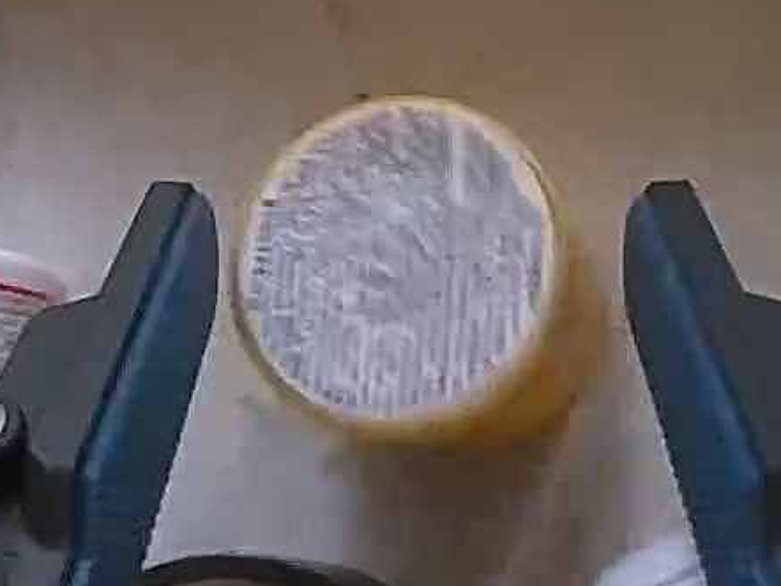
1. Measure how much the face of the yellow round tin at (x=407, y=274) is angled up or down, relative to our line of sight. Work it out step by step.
Normal (right, down, forward): (-0.33, -0.18, -0.93)
Result: 12° up.
